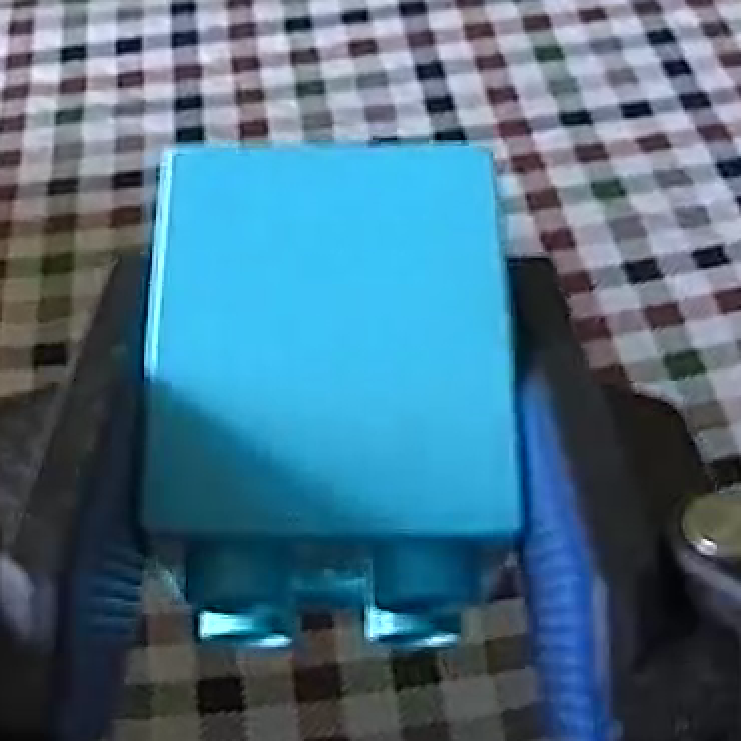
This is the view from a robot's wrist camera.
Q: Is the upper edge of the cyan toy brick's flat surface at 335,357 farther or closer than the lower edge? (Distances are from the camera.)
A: farther
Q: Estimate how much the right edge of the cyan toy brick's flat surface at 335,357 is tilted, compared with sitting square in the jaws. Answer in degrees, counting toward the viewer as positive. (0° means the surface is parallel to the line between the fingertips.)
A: -1
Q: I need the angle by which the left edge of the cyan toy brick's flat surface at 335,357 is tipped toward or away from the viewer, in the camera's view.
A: toward by 2 degrees
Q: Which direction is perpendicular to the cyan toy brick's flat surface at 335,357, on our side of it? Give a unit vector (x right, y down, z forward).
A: x=0.06, y=-0.35, z=-0.94
